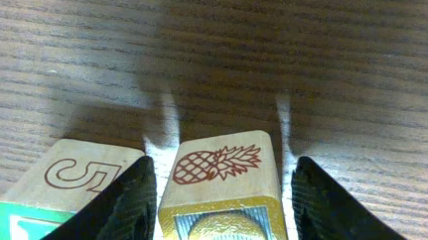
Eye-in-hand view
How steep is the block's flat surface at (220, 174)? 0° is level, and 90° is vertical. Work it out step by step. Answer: Normal (right, down, forward): [-0.14, -0.85, -0.50]
Up: [-0.09, 0.47, -0.88]
Result: 87 deg
